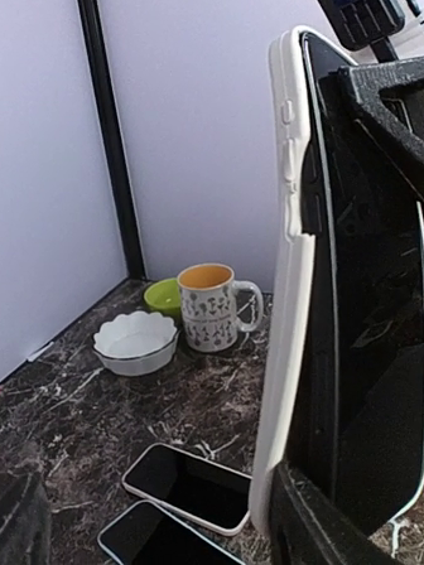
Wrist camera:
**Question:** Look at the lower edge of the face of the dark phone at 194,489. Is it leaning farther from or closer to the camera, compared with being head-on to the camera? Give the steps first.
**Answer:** Normal (right, down, forward): x=-0.10, y=-0.88, z=-0.46
Result: closer to the camera

